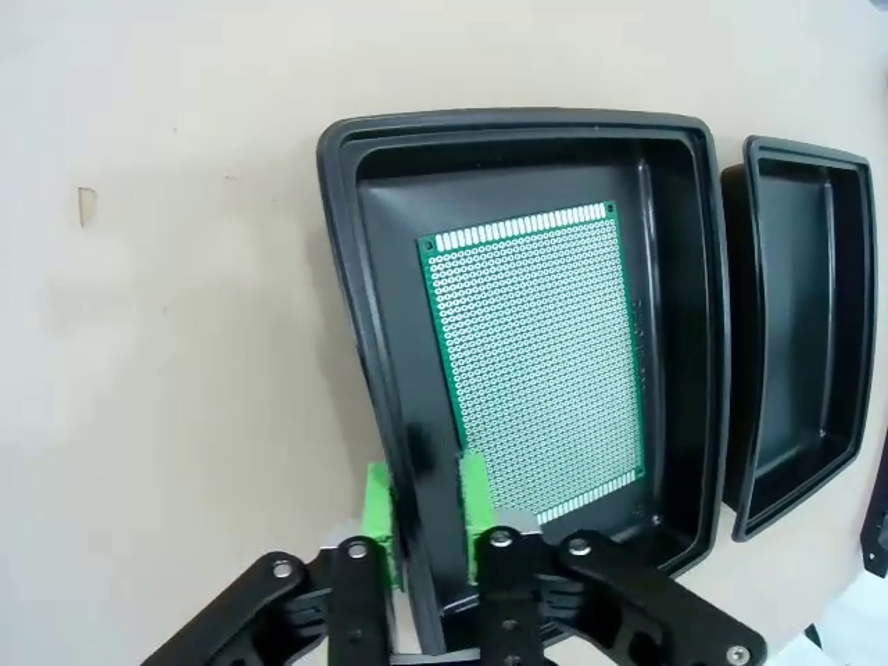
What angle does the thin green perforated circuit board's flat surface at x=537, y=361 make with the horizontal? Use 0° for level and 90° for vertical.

1°

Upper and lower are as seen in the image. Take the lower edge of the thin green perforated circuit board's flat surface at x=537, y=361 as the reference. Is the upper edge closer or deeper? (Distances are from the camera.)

Closer

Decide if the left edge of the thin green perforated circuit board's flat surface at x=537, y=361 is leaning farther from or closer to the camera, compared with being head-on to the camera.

Closer

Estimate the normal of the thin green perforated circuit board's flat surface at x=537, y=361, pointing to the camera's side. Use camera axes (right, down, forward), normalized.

[0.35, 0.14, -0.93]

